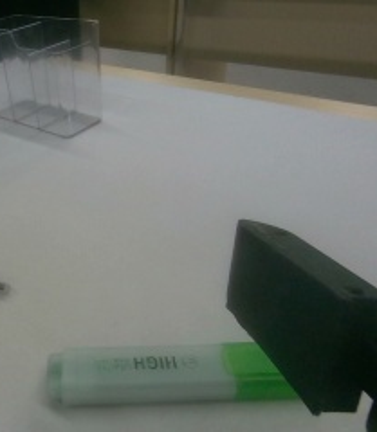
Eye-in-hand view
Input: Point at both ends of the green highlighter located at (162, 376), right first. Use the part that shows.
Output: (292, 374) and (46, 378)
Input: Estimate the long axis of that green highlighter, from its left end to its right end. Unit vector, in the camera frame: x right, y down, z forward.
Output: x=0.97, y=-0.04, z=0.23
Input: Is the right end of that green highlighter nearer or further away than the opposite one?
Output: Further away
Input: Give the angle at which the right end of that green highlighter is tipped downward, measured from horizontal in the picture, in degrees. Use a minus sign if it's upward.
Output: -1
